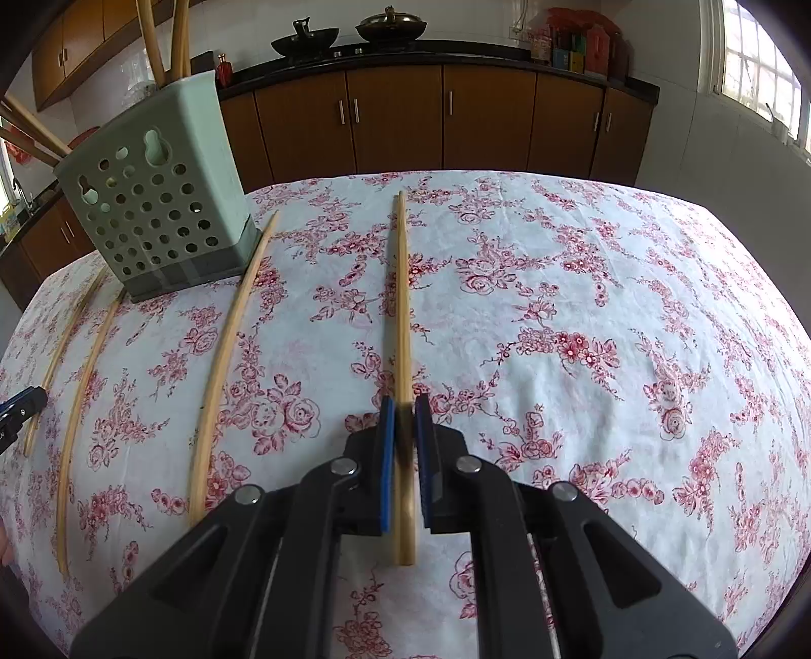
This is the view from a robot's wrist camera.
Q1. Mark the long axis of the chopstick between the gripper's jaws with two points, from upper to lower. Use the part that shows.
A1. column 401, row 190 and column 405, row 565

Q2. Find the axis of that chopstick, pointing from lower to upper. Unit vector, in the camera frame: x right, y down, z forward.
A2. [-0.01, -0.77, 0.64]

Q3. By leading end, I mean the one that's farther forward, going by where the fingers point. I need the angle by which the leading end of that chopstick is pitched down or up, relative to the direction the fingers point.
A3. up by 36°

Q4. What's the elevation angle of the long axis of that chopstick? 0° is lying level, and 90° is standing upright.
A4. 0°

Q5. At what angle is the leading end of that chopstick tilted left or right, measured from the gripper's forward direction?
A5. left by 1°

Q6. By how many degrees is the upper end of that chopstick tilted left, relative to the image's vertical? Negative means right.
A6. 1

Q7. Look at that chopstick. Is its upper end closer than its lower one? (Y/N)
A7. N

